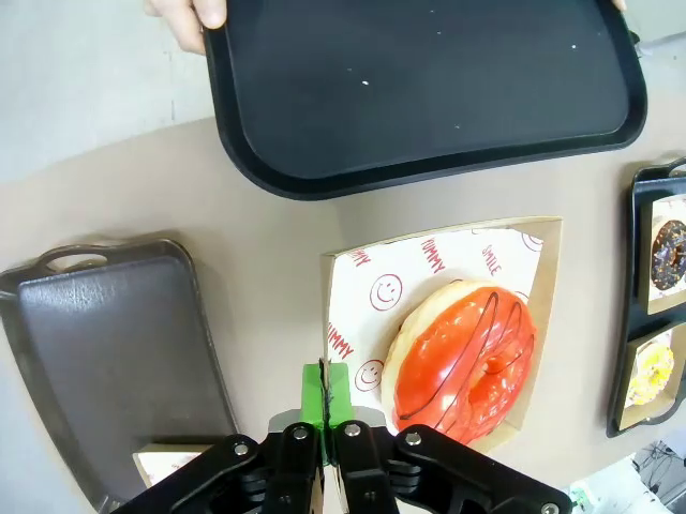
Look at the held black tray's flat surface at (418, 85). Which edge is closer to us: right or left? left
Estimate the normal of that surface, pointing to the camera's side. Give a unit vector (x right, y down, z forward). (0.09, 0.27, -0.96)
